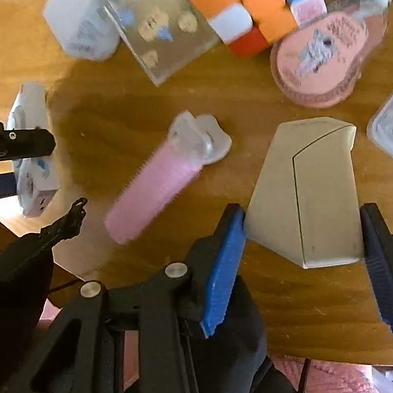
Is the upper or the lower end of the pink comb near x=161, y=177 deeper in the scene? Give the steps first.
Ends: upper x=215, y=118; lower x=111, y=238
Axis, lower to upper (right, down, forward): [0.62, -0.63, -0.47]
Result: lower
